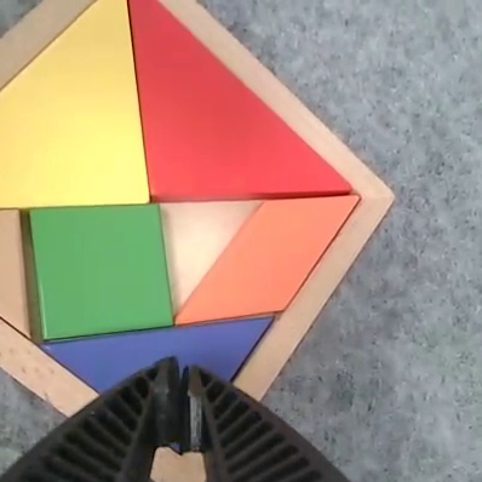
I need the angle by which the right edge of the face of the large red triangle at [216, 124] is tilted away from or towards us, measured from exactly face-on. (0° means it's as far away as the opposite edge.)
Away by 19 degrees

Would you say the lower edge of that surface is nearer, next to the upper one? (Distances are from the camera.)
Yes

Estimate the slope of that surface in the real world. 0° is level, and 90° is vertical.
1 degree

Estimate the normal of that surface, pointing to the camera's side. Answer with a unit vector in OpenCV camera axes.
x=0.34, y=-0.22, z=-0.91

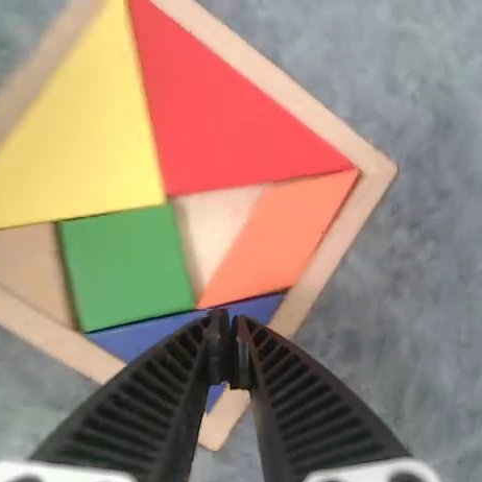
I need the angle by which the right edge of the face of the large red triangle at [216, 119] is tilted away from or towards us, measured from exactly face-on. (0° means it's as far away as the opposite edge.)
Away by 7 degrees

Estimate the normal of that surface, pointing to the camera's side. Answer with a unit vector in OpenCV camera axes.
x=0.16, y=-0.02, z=-0.99

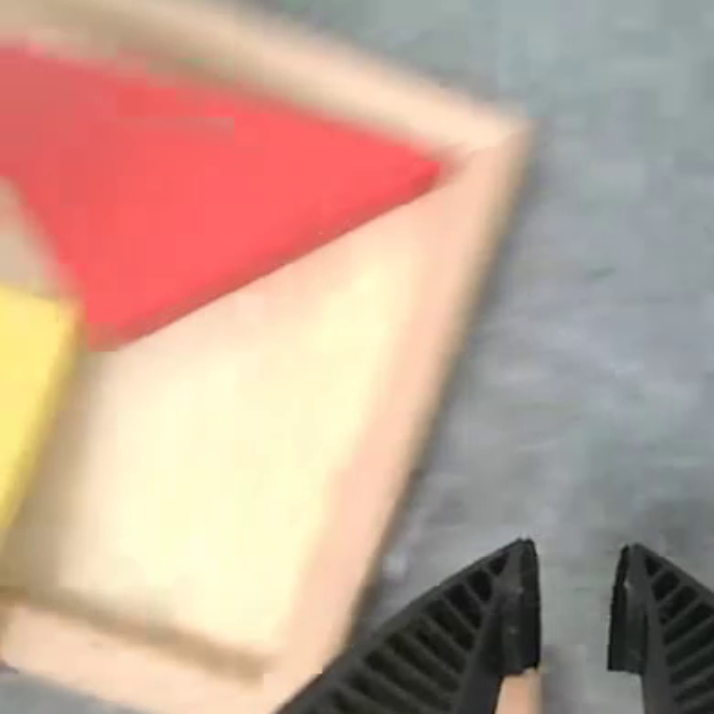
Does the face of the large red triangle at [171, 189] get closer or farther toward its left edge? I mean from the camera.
Farther

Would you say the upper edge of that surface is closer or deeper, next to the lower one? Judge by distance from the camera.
Deeper

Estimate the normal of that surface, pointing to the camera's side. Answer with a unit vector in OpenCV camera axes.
x=-0.15, y=-0.21, z=-0.97

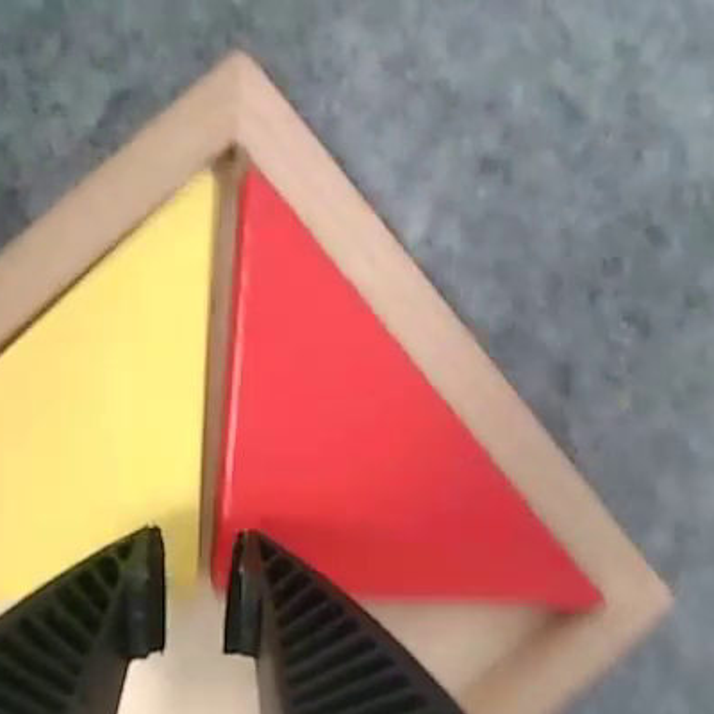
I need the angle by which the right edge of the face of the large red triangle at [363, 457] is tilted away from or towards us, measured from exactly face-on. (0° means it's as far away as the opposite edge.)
Away by 18 degrees

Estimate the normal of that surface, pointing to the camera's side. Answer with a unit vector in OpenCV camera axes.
x=0.30, y=0.01, z=-0.95

